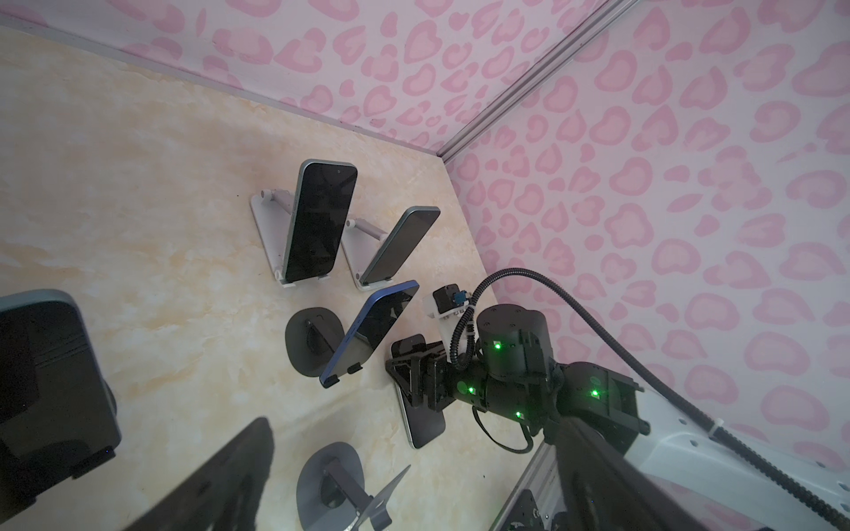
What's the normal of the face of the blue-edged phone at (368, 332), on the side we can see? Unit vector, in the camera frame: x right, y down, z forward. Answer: [0.62, 0.70, -0.35]
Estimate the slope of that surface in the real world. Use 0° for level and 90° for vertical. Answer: 68 degrees
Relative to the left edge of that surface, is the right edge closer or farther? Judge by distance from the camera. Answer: farther
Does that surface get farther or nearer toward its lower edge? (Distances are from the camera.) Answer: farther
